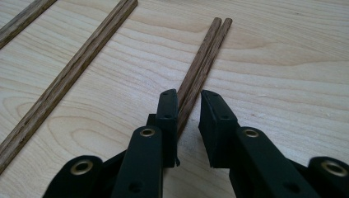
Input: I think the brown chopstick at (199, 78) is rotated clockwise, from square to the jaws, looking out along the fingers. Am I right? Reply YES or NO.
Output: YES
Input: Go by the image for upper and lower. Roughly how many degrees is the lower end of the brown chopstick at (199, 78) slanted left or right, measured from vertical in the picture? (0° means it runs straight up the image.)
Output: 26° left
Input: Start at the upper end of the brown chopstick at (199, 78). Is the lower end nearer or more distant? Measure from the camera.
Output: nearer
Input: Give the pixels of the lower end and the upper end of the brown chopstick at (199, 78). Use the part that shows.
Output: (172, 133) and (228, 18)
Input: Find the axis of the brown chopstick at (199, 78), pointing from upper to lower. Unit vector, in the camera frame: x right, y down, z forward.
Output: [-0.43, 0.81, -0.39]
